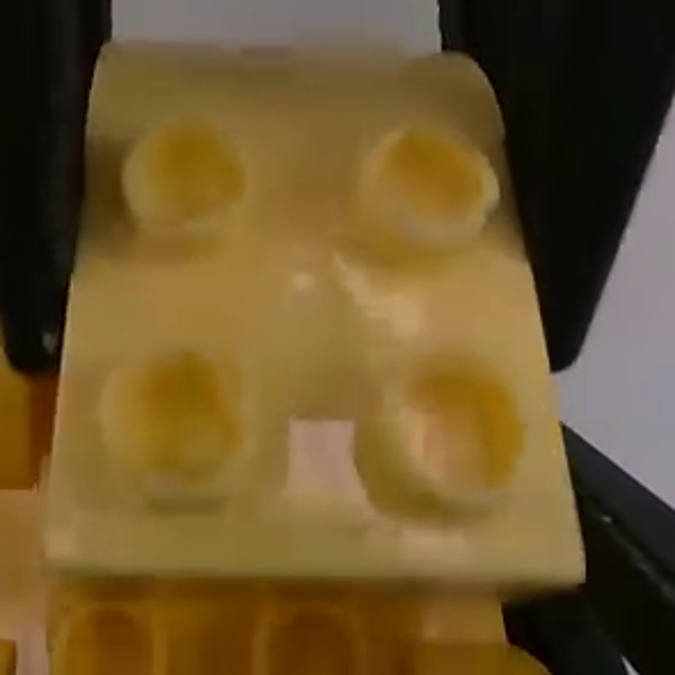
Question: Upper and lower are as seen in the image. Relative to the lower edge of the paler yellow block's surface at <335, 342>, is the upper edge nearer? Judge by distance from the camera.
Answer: No

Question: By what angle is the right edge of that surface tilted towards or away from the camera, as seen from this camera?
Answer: 10 degrees away from the camera

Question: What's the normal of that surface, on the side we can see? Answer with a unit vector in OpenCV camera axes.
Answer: [0.17, -0.21, -0.96]

